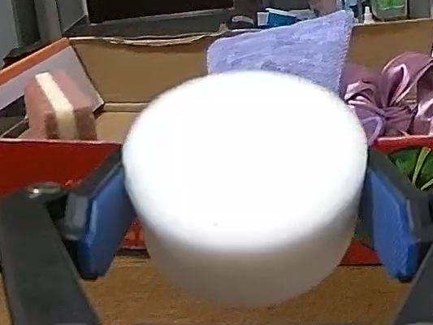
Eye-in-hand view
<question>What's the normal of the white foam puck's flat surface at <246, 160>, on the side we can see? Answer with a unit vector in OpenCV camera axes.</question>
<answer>x=-0.03, y=-0.63, z=-0.78</answer>
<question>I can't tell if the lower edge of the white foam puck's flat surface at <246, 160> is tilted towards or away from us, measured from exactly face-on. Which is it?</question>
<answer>towards us</answer>
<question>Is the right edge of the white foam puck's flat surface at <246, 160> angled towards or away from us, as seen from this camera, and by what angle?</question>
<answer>0°</answer>
